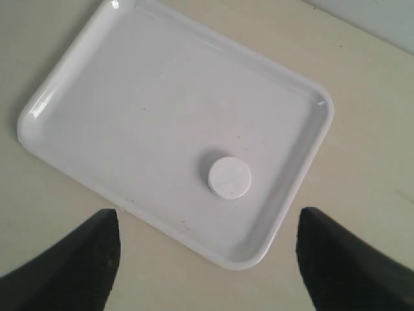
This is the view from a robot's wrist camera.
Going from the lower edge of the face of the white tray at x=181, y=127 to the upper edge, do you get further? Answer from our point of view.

Yes.

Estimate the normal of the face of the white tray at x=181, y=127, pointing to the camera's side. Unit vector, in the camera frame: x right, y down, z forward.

[0.01, -0.18, -0.98]

